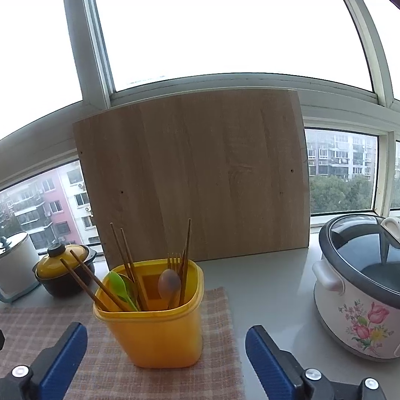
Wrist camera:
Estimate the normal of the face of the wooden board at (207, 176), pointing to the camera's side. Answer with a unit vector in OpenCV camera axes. (0.05, 0.19, -0.98)
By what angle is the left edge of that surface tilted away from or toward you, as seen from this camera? Toward by 5°
